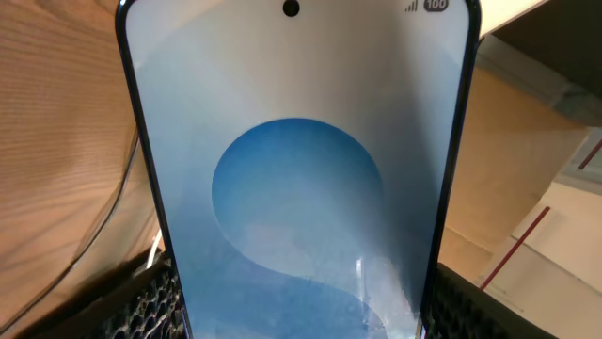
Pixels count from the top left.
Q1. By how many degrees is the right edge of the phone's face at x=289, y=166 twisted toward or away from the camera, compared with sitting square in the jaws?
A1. 2 degrees toward

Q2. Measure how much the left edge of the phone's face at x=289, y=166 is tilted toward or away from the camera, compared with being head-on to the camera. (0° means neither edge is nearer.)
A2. 5 degrees away

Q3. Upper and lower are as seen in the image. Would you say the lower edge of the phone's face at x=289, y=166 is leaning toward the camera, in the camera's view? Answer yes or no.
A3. no

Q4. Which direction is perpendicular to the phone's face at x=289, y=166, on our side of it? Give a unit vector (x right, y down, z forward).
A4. (-0.05, 0.34, -0.94)

